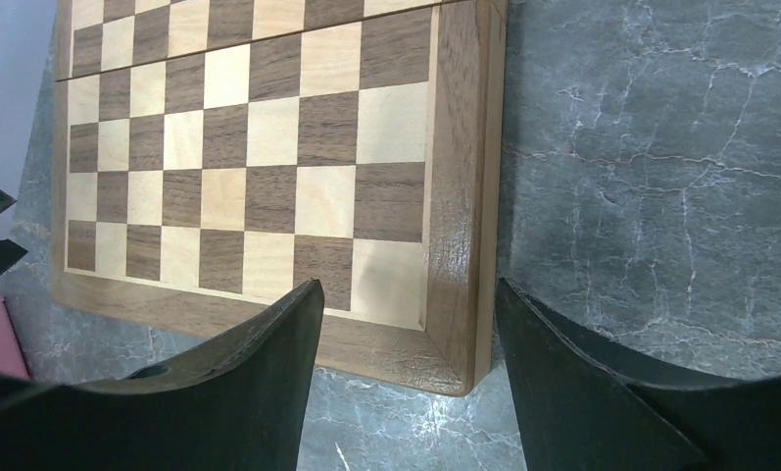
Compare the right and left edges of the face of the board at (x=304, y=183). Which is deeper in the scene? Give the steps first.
Normal (right, down, forward): [-0.48, 0.01, -0.88]
Result: The left edge.

